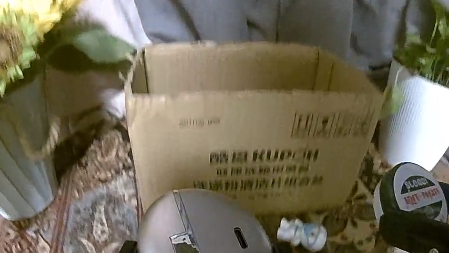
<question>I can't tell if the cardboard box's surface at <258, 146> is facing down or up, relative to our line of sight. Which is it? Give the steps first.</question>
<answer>Normal (right, down, forward): x=0.14, y=0.54, z=-0.83
Result: down</answer>
